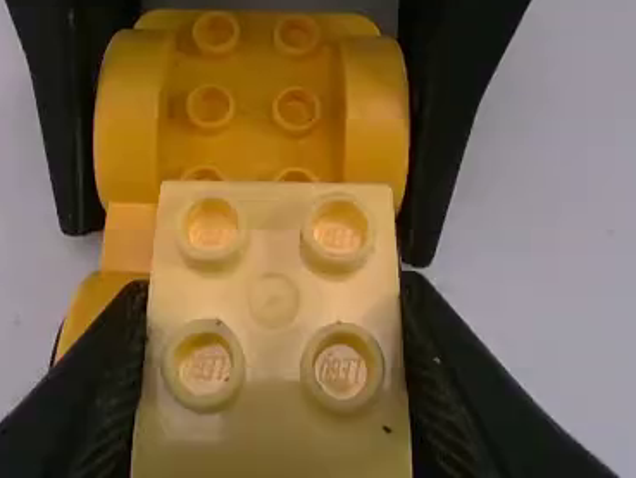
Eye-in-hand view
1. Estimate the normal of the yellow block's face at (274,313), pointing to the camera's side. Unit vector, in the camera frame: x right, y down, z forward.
(0.07, -0.26, -0.96)
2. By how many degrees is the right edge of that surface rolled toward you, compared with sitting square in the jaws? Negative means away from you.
-1
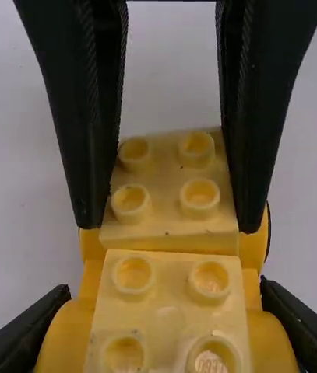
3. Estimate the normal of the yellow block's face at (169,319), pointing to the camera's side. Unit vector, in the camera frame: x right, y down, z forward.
(-0.03, -0.62, -0.78)
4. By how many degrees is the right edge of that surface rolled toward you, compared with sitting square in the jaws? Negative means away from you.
0
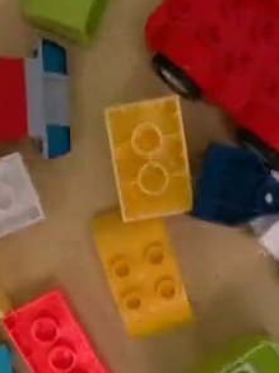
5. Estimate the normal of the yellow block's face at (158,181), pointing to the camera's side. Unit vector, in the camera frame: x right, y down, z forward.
(-0.15, 0.02, -0.99)
